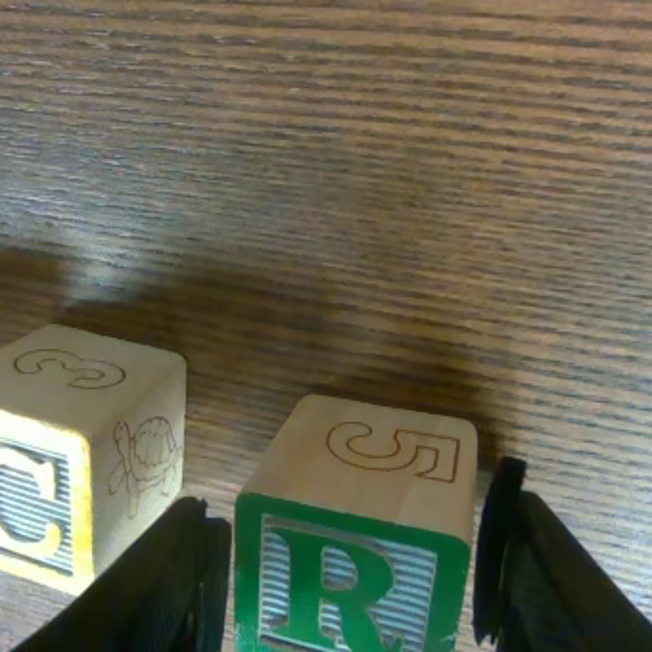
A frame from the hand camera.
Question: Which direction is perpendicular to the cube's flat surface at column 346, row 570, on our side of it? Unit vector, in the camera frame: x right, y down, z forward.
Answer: [-0.20, 0.24, -0.95]

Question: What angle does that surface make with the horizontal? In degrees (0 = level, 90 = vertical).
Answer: 6 degrees

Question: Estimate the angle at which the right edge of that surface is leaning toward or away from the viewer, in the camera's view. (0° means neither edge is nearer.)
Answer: toward by 12 degrees

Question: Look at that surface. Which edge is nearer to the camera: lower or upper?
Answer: upper

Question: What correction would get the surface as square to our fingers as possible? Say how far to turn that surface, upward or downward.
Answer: turn it down by 12 degrees

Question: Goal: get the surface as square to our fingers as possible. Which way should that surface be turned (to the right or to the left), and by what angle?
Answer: turn it right by 12 degrees

